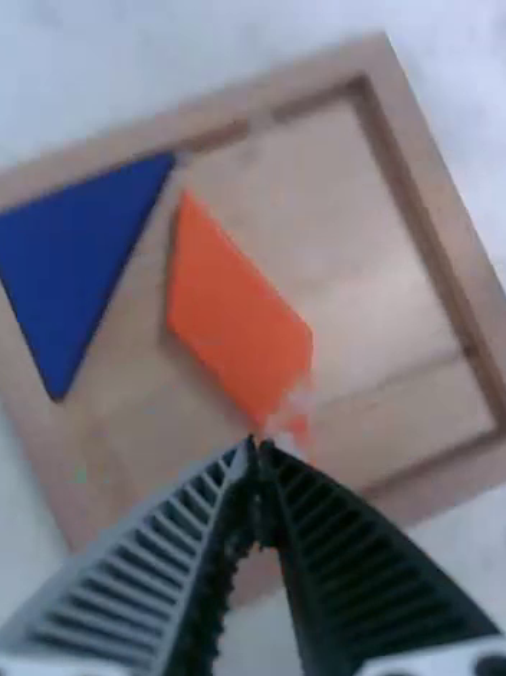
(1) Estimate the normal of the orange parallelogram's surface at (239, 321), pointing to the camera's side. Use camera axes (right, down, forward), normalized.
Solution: (0.03, 0.00, -1.00)
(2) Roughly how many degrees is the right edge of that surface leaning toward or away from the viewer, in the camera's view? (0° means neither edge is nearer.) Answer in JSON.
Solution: {"direction": "none", "degrees": 0}
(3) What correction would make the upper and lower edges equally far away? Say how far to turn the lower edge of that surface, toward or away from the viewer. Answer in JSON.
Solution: {"turn": "away", "degrees": 2}
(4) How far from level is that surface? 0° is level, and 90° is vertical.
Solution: 1 degree
